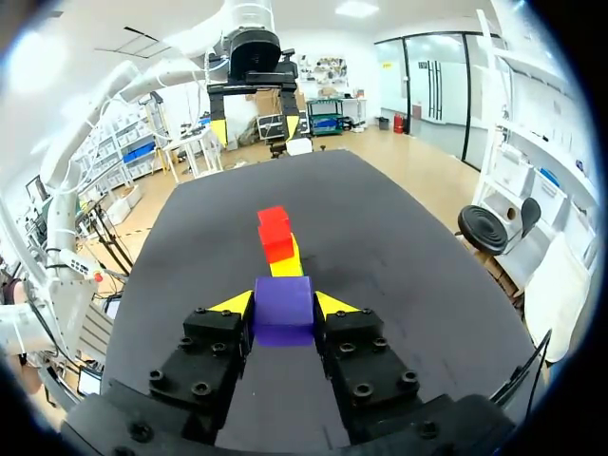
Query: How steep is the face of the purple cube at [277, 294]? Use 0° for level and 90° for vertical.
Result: 10 deg.
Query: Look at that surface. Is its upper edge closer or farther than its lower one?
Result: Farther.
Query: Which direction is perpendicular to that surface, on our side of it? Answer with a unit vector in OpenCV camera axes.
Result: [0.00, -0.86, -0.51]
